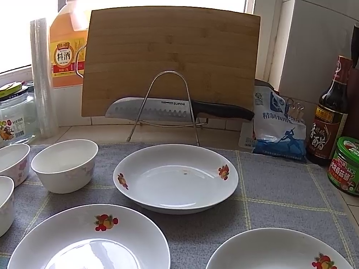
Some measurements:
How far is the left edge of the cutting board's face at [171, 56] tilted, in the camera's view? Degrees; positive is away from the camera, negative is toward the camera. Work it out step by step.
Normal (right, down, forward): [-0.01, 0.08, -1.00]
Result: 3
